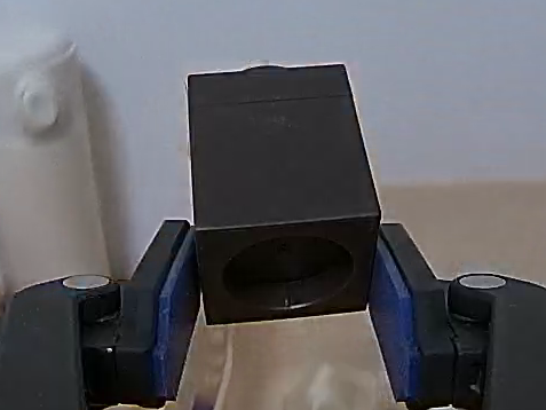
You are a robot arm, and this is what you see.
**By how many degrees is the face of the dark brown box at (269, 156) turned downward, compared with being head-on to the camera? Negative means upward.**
-46

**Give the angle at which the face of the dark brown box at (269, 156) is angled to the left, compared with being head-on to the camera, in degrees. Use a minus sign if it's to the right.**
1

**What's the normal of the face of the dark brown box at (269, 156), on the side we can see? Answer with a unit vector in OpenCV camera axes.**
[-0.01, -0.68, -0.74]

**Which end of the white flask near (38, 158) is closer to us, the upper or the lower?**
the upper end

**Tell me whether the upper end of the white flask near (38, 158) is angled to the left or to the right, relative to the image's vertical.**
to the left

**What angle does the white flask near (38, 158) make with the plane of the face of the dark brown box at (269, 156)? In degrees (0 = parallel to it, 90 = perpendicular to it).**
74°

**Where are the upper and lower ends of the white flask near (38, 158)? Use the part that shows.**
(14, 28) and (65, 287)

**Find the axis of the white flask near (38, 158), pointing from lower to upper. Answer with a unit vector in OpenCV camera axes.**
[-0.06, -0.85, -0.52]

